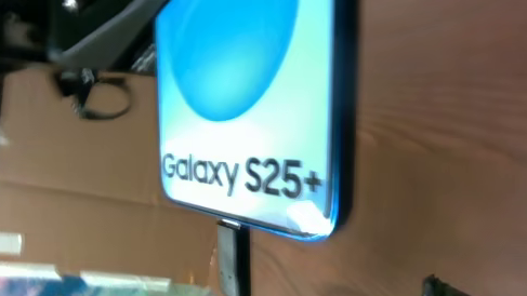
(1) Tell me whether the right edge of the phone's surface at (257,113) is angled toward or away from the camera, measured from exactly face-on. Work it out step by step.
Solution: Normal (right, down, forward): [-0.71, 0.02, -0.70]
Result: Toward
